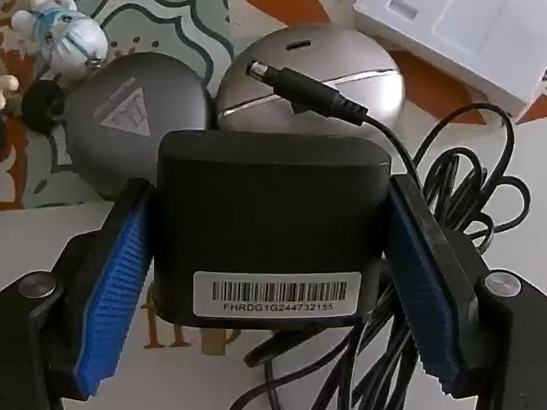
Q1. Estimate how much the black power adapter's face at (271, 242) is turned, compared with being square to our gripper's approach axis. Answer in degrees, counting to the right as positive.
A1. 3

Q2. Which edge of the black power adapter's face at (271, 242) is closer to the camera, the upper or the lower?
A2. upper

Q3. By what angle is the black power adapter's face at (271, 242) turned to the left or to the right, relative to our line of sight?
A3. 4 degrees right

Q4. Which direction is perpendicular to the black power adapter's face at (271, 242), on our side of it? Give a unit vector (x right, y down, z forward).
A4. [0.07, 0.14, -0.99]

